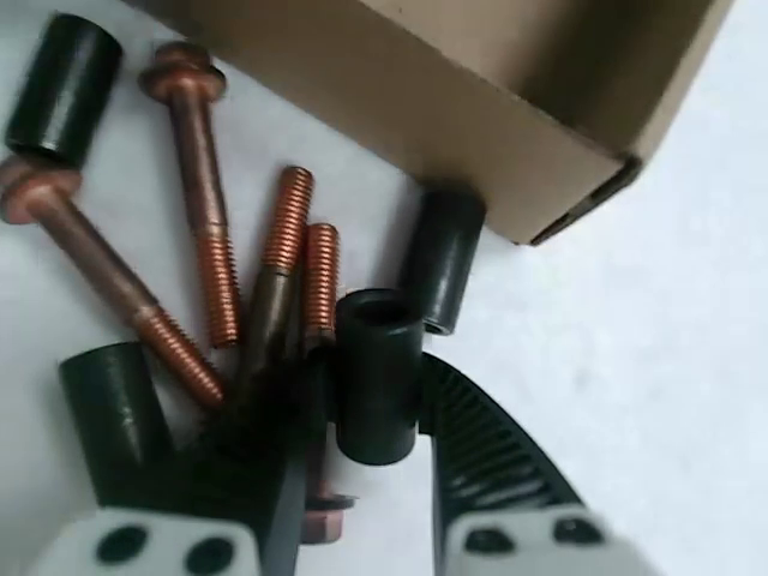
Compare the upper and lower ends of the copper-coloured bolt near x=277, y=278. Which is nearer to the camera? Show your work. Ends: upper x=300, y=167; lower x=253, y=390
Axis, lower to upper (right, down, forward): [0.14, -0.95, 0.28]
Result: lower
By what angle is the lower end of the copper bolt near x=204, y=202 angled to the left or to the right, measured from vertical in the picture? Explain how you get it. Ends: lower x=229, y=346; upper x=176, y=42
Result: right by 10°
